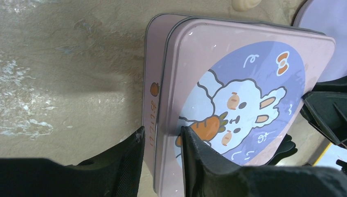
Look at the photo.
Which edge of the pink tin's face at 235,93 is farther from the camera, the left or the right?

right

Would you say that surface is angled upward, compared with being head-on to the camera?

no

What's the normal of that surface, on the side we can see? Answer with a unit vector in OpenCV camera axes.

x=0.41, y=0.47, z=-0.78

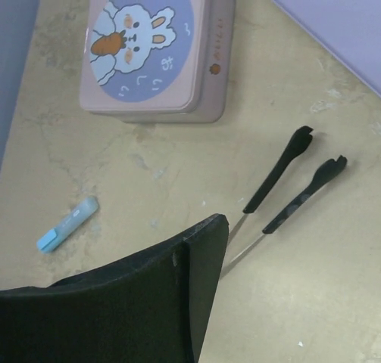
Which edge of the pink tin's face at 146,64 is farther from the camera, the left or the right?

left

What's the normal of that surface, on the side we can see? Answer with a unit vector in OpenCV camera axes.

x=-0.63, y=-0.08, z=-0.77

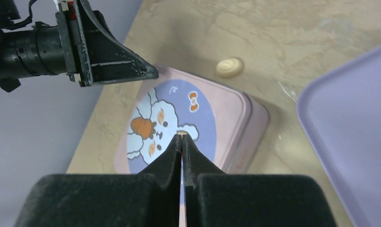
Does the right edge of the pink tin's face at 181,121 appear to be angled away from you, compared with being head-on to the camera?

no

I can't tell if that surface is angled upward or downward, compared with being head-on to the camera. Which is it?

up

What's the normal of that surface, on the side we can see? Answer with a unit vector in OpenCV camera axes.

x=-0.61, y=-0.16, z=-0.78

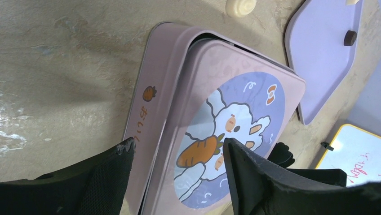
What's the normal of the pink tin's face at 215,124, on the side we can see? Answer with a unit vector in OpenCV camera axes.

x=0.58, y=0.38, z=-0.72

